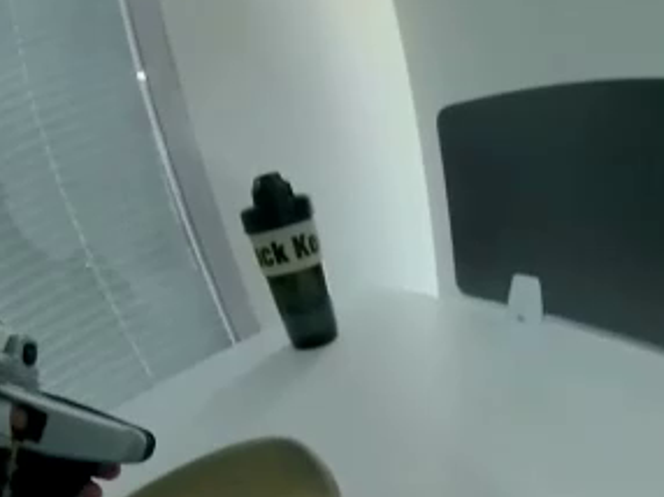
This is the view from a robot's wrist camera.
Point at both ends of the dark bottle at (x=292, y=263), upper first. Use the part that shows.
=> (x=268, y=173) and (x=314, y=347)
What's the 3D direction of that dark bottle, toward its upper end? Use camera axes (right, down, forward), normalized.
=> (-0.19, -0.95, -0.23)
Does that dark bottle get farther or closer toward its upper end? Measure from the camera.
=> Closer.
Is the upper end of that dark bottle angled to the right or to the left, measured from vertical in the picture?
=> To the left.
